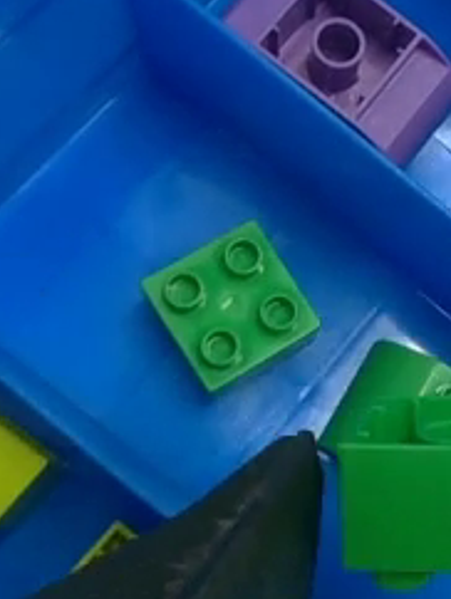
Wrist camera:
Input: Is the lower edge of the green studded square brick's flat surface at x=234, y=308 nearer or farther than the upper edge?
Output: Nearer
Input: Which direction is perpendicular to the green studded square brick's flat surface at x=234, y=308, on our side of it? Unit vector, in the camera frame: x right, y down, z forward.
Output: (-0.02, -0.19, -0.98)
